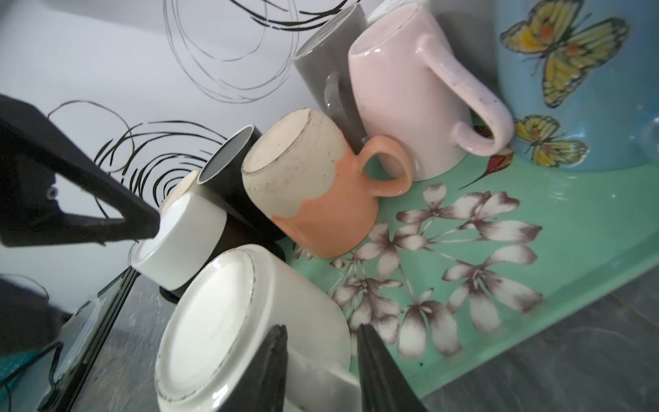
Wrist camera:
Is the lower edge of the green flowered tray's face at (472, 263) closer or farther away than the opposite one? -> closer
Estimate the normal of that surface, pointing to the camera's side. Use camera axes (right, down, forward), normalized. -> [-0.52, -0.59, -0.61]
